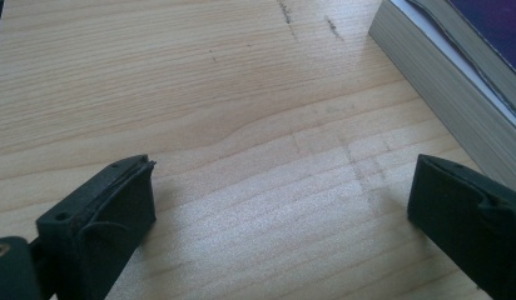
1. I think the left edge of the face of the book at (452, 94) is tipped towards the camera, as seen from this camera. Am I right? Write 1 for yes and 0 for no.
0
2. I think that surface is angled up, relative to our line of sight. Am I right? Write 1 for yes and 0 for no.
0
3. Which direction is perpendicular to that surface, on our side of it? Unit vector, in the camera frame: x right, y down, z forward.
[-0.93, 0.30, -0.22]
